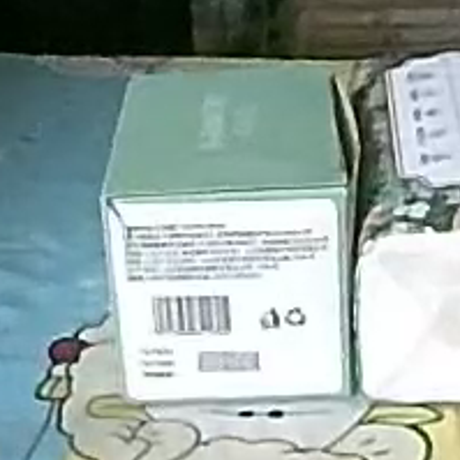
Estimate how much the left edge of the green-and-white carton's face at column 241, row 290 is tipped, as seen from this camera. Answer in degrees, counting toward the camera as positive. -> -1
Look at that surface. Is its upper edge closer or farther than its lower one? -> closer
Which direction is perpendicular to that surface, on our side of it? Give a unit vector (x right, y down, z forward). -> (-0.02, 0.43, -0.90)
